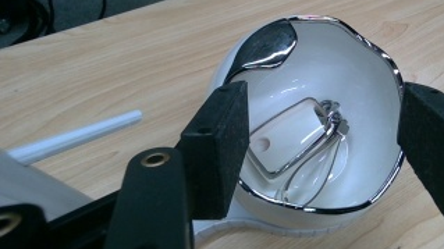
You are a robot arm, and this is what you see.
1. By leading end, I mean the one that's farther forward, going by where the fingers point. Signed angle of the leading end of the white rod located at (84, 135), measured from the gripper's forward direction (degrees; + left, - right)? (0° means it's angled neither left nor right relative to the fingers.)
-24
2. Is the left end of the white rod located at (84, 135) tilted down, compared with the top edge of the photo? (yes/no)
yes
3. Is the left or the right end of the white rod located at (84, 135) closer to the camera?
left
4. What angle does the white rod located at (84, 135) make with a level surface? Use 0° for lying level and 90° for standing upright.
36°
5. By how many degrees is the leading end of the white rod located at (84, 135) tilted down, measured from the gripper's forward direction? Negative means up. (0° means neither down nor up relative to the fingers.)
4
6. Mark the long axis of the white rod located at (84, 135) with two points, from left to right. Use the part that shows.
(11, 160) and (141, 115)
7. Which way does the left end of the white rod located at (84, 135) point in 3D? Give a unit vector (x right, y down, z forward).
x=-0.59, y=0.32, z=-0.74
